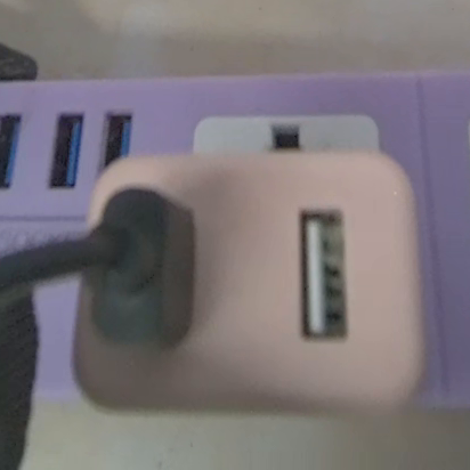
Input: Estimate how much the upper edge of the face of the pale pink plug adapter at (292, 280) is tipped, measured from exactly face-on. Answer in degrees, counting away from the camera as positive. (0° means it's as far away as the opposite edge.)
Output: -4
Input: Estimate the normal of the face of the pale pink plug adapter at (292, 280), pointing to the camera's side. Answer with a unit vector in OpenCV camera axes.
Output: [-0.05, 0.03, -1.00]
